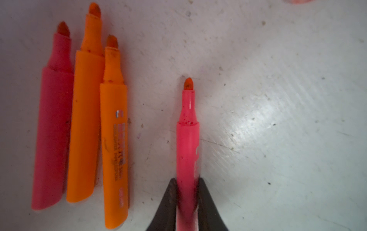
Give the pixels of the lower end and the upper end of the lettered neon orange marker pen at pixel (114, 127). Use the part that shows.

(116, 227) and (112, 35)

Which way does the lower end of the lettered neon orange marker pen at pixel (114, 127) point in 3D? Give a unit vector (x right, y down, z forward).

x=-0.06, y=0.98, z=0.17

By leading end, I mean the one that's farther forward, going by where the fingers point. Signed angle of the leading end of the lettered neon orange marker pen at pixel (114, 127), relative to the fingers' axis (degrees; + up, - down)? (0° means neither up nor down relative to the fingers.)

72

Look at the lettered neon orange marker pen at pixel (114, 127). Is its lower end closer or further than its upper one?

further

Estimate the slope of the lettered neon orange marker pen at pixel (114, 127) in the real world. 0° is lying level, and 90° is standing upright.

2°

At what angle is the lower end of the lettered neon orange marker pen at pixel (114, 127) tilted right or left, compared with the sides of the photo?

right by 1°

